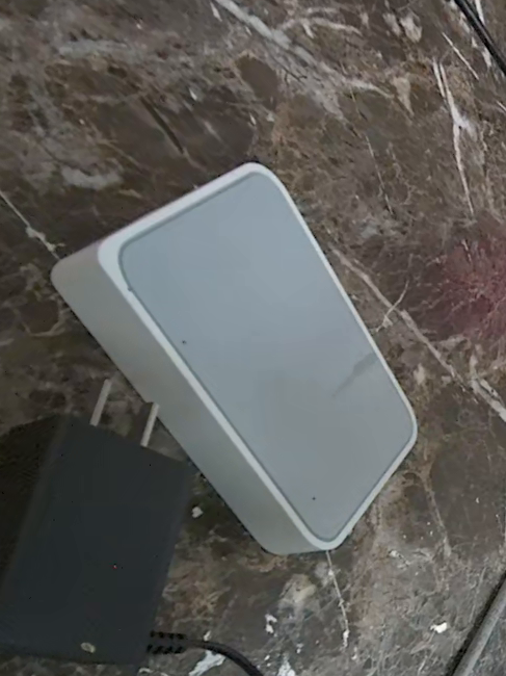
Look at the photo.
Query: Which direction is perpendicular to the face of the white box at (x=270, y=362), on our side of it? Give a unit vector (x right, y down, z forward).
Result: x=0.60, y=-0.21, z=-0.77
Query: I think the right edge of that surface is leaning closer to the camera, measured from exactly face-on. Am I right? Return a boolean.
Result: False
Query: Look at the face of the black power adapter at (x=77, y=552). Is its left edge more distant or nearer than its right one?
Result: Nearer
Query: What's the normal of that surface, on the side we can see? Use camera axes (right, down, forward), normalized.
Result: x=0.58, y=-0.23, z=-0.78
